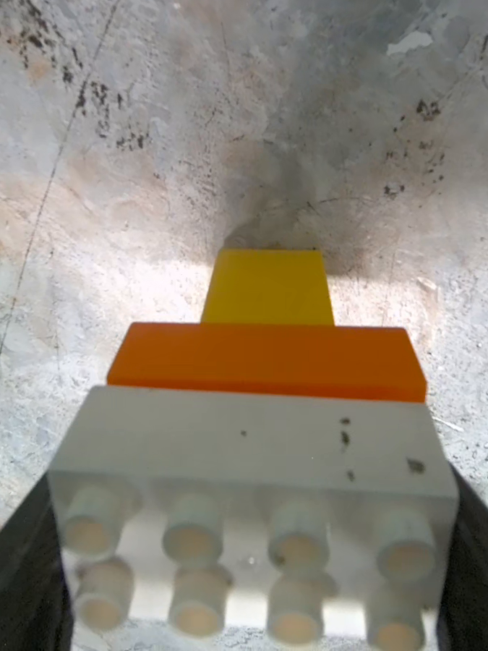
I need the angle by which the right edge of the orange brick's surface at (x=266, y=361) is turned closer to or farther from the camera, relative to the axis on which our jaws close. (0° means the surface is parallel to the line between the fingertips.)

0 degrees

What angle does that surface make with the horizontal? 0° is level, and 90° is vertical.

89 degrees

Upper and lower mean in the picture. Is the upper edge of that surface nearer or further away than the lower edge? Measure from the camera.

Further away

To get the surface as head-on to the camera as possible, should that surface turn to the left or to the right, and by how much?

Turn it 2 degrees to the left

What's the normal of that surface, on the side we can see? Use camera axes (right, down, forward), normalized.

x=-0.01, y=-0.83, z=-0.55

